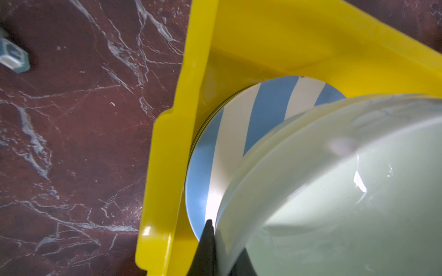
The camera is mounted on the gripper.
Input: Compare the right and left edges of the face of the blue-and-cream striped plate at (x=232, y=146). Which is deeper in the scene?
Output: the right edge
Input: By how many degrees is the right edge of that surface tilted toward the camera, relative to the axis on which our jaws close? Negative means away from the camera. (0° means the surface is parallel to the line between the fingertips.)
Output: -15
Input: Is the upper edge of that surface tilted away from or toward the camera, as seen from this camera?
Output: toward the camera
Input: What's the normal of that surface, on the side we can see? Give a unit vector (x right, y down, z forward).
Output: x=0.26, y=0.27, z=-0.92
